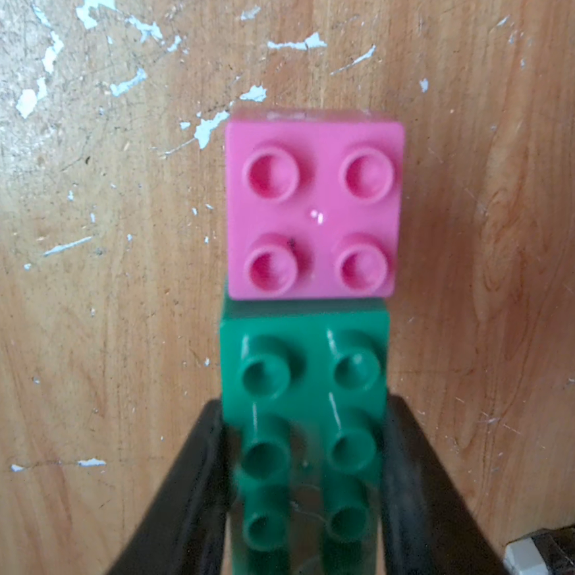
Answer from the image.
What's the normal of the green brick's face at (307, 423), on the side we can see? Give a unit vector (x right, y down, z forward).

[0.05, 0.42, -0.91]

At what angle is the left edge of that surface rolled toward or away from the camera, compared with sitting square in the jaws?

Toward by 6°

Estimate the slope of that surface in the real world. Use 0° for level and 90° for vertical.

5°

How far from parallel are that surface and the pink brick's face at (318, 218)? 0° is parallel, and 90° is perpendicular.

2°

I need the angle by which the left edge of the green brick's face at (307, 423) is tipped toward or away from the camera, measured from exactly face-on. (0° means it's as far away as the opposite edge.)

Toward by 7°

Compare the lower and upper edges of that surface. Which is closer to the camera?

Upper

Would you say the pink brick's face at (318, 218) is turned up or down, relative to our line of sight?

Down

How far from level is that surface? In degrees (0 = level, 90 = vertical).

7°

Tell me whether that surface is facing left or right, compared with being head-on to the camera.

Right

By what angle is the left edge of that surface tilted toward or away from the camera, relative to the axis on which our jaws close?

Toward by 8°

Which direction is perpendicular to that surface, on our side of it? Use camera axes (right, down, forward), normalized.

[0.09, 0.40, -0.91]

